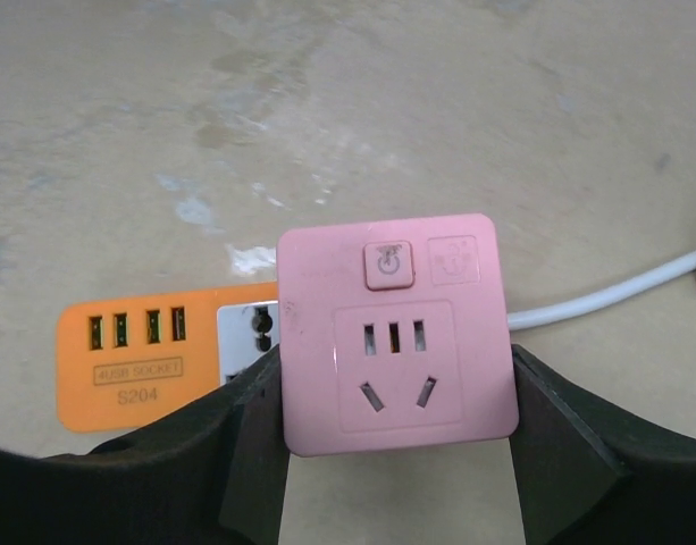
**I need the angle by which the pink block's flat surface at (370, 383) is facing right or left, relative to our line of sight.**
Left by 3 degrees.

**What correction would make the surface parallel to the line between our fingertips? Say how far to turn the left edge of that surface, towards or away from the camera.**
Turn it away from the camera by 1 degree.

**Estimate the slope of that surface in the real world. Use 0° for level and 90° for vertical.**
1 degree.

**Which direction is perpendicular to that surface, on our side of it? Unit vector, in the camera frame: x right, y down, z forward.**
x=-0.09, y=-0.18, z=-0.98

